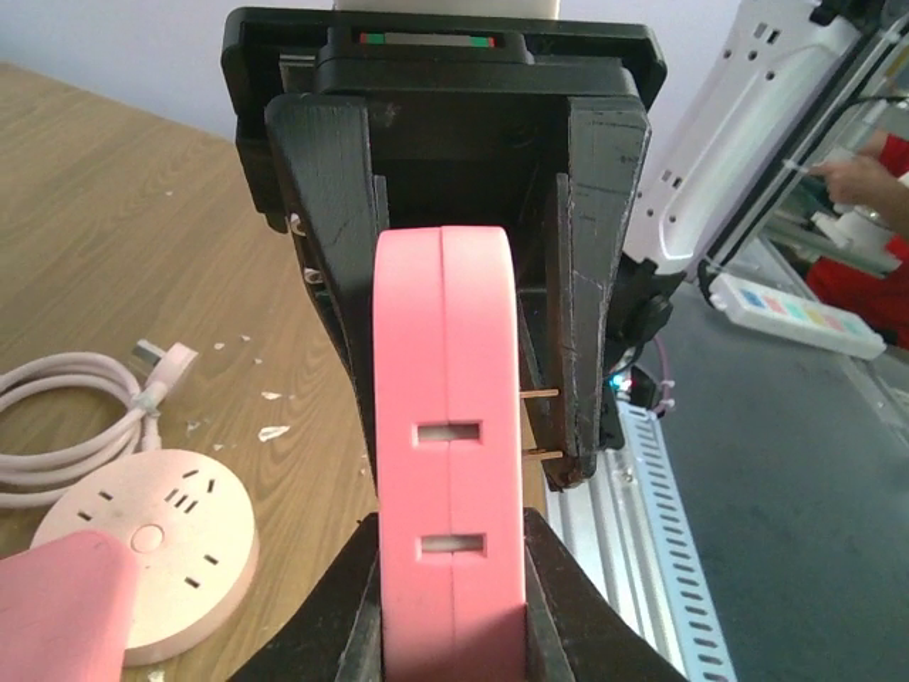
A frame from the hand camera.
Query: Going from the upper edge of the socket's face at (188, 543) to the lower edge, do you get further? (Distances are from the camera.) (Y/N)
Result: N
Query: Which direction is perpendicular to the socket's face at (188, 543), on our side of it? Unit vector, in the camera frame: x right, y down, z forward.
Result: [0.21, -0.66, -0.72]
